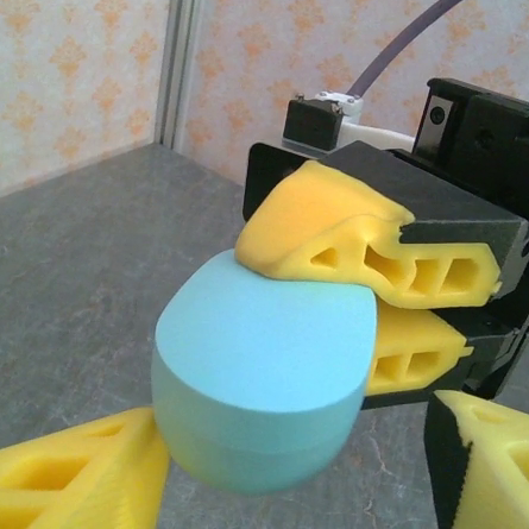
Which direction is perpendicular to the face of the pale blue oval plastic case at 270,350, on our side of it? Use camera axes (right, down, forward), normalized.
[0.13, -0.83, -0.55]
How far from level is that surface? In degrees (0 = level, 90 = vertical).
8 deg
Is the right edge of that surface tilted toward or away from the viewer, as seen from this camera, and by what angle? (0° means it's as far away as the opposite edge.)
11 deg away
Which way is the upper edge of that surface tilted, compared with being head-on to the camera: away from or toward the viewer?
away
